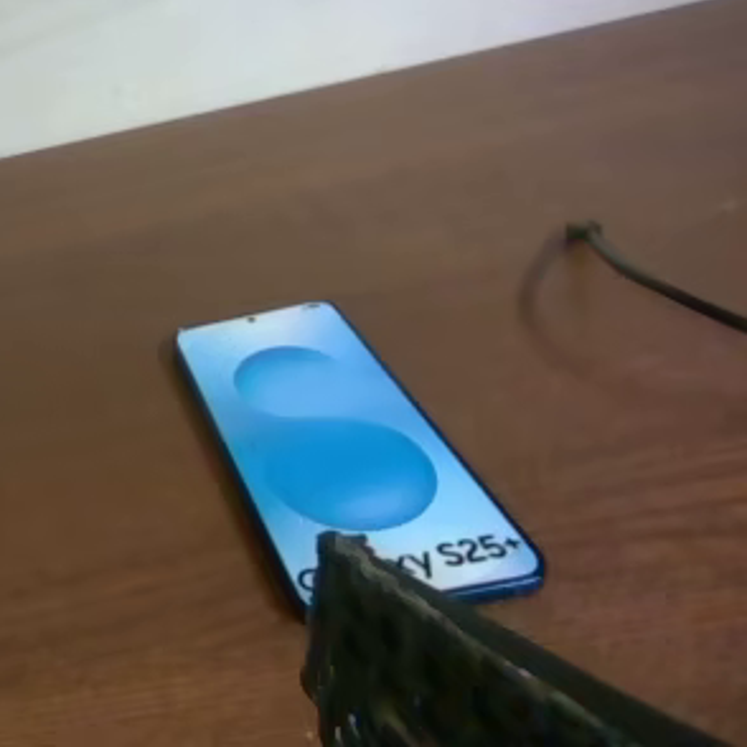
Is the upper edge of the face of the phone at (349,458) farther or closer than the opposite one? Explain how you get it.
Normal (right, down, forward): x=0.05, y=-0.77, z=-0.63
Result: farther
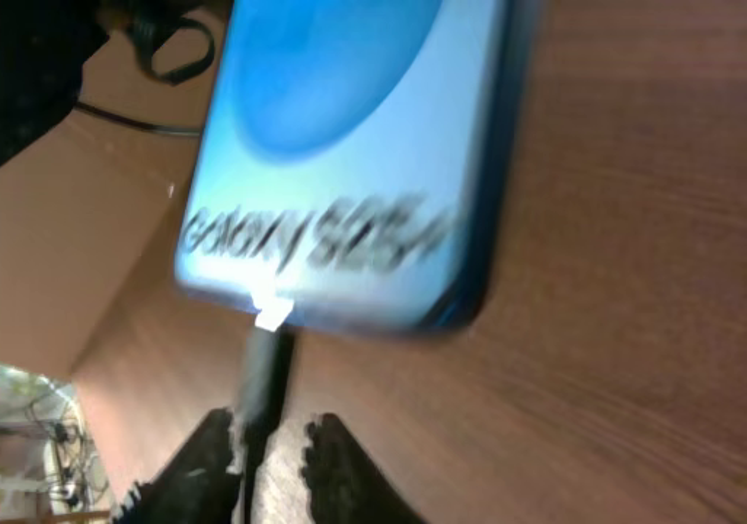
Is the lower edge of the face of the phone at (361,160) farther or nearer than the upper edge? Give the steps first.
Normal (right, down, forward): x=-0.56, y=-0.23, z=-0.80
Result: nearer
